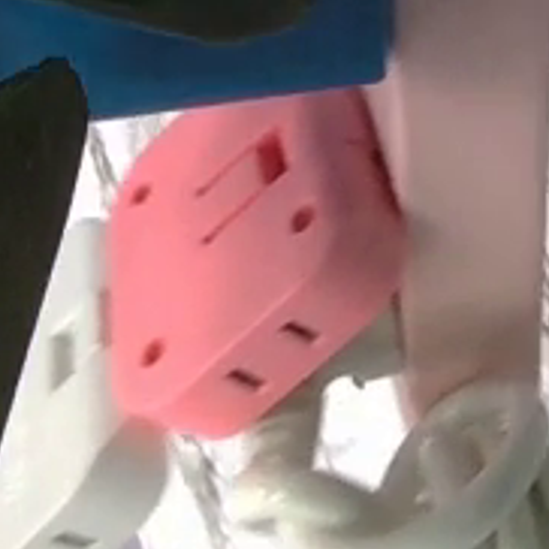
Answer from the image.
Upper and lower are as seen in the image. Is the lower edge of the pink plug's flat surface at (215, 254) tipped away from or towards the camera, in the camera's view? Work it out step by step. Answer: Normal (right, down, forward): x=-0.72, y=-0.32, z=-0.62
Result: Towards the camera.
